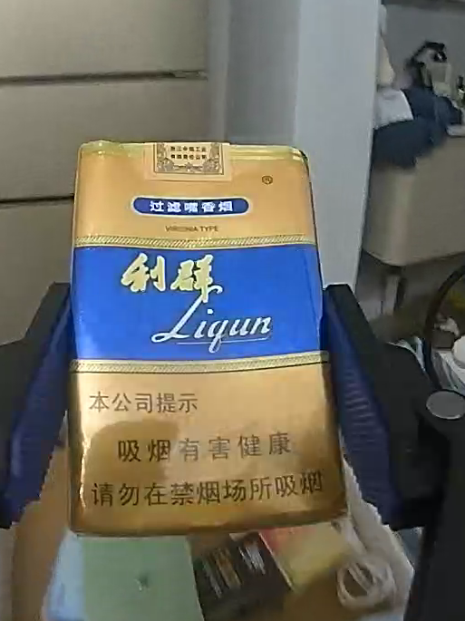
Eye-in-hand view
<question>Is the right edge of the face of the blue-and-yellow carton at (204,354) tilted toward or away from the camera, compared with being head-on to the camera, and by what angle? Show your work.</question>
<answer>Normal (right, down, forward): x=0.12, y=-0.28, z=-0.95
Result: Away by 5°</answer>
